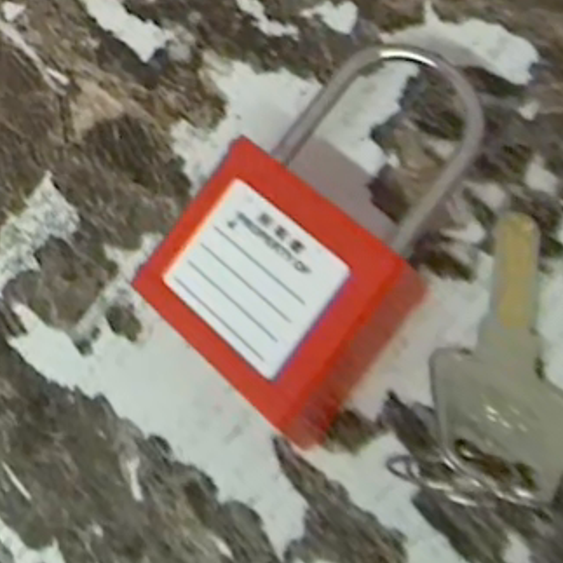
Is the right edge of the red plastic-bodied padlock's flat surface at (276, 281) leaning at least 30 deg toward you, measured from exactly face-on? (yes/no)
No.
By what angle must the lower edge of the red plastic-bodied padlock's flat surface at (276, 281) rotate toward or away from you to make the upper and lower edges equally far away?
Turn it away from me by 14 deg.
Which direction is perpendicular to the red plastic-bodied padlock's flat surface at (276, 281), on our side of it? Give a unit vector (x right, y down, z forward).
x=-0.23, y=-0.23, z=-0.94
